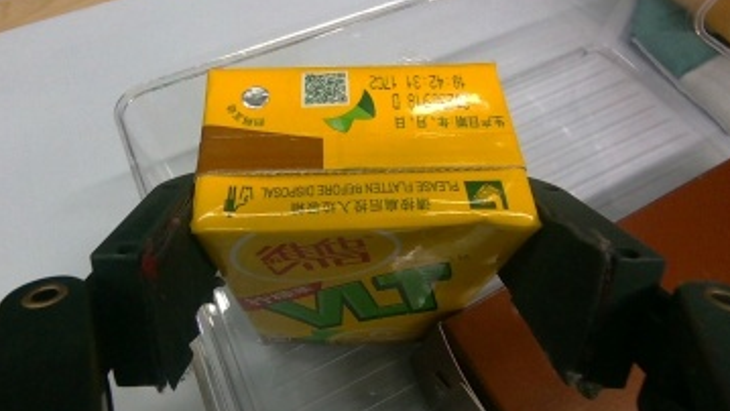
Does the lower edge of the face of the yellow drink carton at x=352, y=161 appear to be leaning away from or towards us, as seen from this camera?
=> Towards.
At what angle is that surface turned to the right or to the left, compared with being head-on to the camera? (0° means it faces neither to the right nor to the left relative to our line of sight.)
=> 4 degrees right.
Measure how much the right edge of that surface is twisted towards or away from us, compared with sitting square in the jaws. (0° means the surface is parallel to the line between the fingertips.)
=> 1 degree towards.
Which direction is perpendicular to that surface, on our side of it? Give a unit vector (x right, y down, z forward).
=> x=0.09, y=-0.40, z=-0.91
